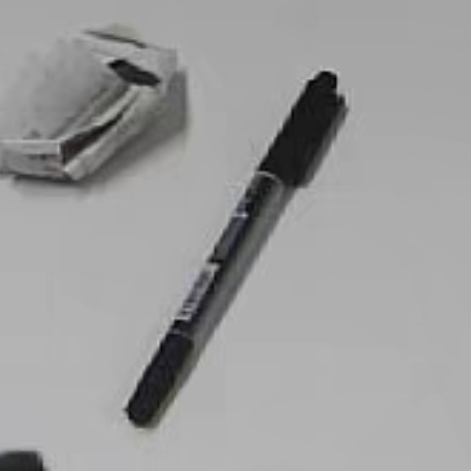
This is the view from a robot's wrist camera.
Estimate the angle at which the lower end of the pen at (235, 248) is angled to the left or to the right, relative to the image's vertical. Left by 30 deg.
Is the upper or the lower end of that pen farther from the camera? Upper.
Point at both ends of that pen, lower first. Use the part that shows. (133, 422) and (336, 76)
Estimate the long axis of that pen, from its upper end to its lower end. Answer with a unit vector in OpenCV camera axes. (-0.43, 0.74, -0.52)
